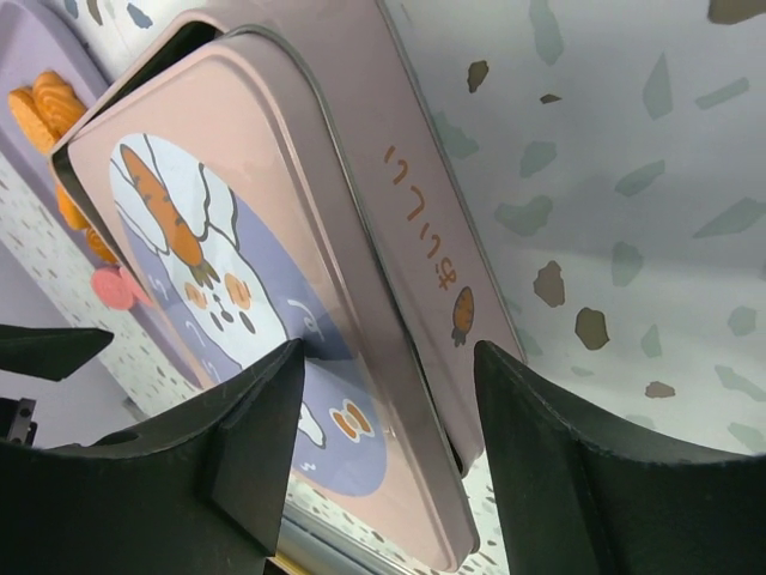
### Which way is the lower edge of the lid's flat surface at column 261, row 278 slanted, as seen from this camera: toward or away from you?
away

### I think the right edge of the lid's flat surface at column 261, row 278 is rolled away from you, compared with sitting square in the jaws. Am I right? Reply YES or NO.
NO

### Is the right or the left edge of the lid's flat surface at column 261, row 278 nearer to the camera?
right

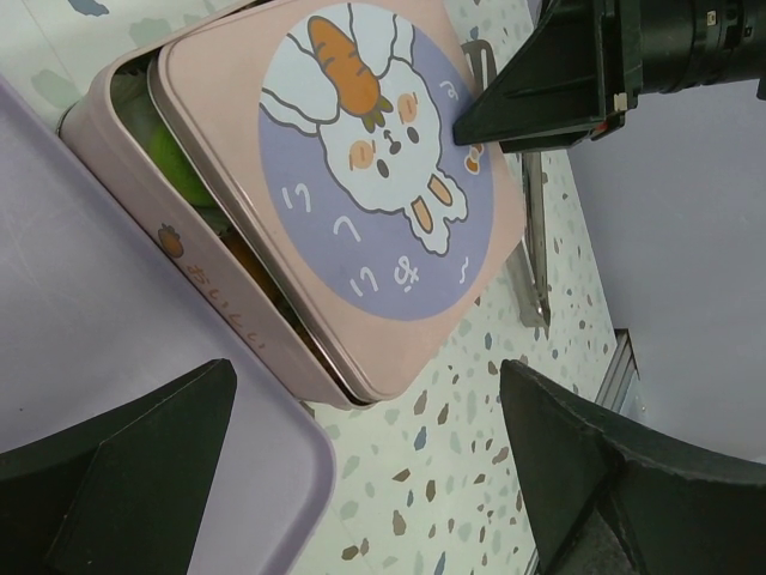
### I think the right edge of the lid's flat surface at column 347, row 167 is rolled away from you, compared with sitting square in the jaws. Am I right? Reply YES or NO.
YES

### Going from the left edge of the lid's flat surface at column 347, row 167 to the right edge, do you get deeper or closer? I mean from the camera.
deeper

